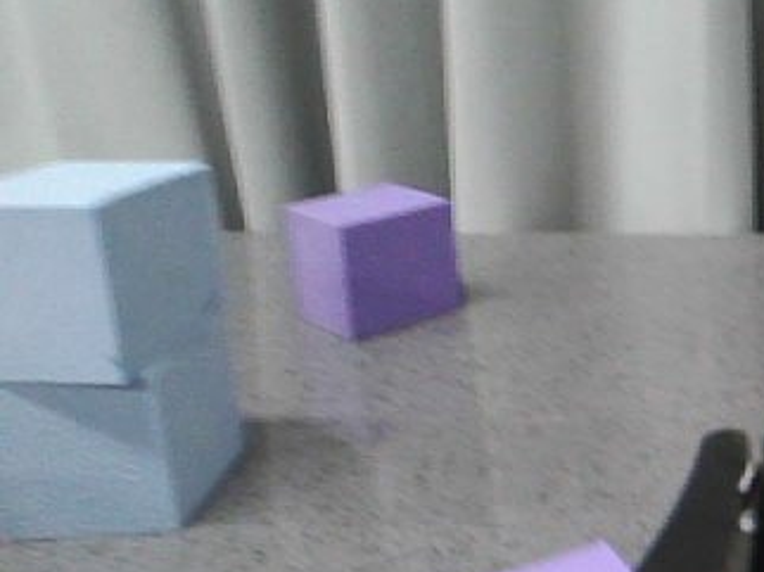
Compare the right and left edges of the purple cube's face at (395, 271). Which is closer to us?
Left.

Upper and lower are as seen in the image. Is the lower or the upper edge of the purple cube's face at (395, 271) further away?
Lower.

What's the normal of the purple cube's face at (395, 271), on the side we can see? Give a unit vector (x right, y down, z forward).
(0.47, 0.21, -0.86)

